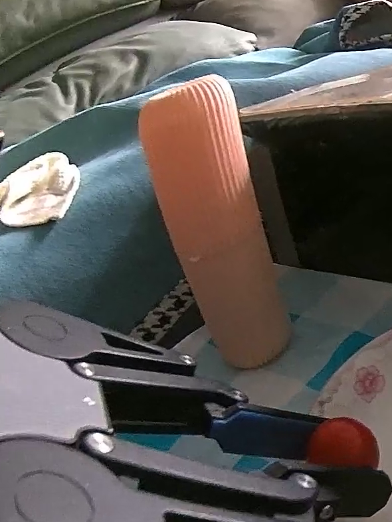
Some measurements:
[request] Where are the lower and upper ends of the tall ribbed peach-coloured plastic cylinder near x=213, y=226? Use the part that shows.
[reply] x=271, y=359 and x=171, y=88
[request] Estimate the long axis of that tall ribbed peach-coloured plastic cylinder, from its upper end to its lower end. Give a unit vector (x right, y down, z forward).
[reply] [0.41, 0.83, 0.36]
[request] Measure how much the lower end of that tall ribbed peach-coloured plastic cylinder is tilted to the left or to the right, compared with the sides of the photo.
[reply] To the right by 20 degrees
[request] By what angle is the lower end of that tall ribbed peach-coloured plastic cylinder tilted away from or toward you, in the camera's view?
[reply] Away from me by 20 degrees
